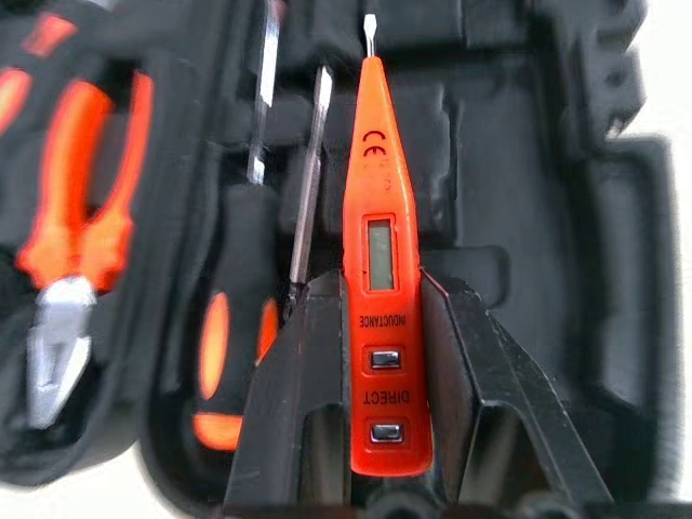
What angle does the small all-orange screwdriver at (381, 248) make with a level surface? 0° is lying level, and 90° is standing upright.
2 deg
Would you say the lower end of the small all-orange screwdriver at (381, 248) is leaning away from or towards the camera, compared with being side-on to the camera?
Towards
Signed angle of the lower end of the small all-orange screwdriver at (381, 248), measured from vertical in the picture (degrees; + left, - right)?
-3
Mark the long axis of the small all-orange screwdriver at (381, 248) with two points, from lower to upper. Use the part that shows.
(393, 476) and (368, 14)
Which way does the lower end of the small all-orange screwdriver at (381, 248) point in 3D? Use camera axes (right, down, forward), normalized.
(0.03, 0.96, -0.29)
